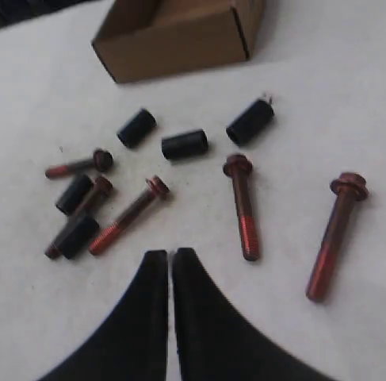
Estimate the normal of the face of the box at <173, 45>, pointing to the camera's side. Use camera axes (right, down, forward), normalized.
(-0.21, 0.84, -0.50)
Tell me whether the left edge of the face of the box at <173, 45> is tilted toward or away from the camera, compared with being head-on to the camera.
away from the camera
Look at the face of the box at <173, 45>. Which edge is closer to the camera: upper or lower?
the upper edge
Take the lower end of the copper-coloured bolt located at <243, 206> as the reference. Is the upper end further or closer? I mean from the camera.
further
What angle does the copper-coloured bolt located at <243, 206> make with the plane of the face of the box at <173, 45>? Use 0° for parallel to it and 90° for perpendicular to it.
74°
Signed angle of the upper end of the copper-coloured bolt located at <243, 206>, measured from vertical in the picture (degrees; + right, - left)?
-9
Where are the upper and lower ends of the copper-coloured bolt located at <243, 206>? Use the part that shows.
<235, 154> and <251, 261>
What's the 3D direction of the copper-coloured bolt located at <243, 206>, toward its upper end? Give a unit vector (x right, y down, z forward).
(-0.04, -0.80, 0.60)
